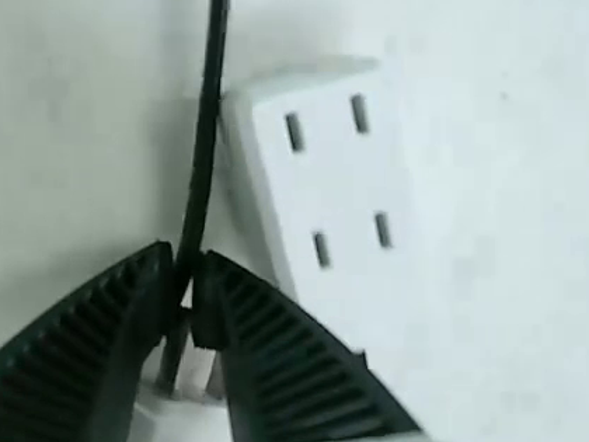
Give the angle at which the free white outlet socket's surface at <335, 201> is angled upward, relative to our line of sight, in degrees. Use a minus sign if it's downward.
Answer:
-9
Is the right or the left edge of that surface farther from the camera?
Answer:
right
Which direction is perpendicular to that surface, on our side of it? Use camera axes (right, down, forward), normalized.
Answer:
x=0.38, y=0.18, z=-0.91
